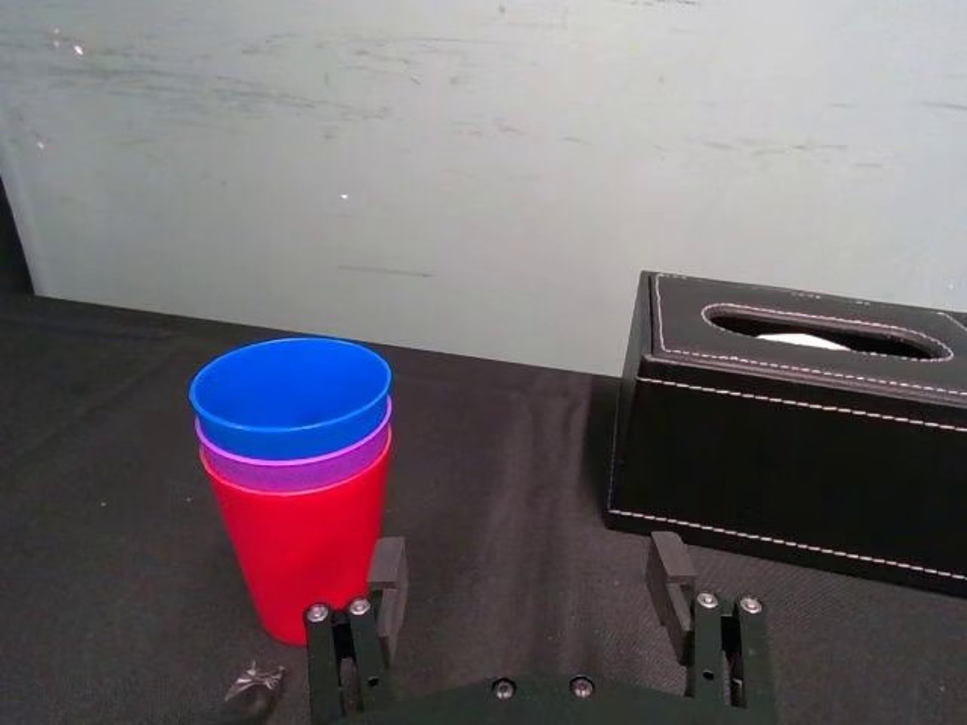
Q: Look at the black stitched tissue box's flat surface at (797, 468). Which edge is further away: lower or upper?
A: Lower
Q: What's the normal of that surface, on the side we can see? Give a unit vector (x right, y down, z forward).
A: (-0.21, 0.44, -0.87)
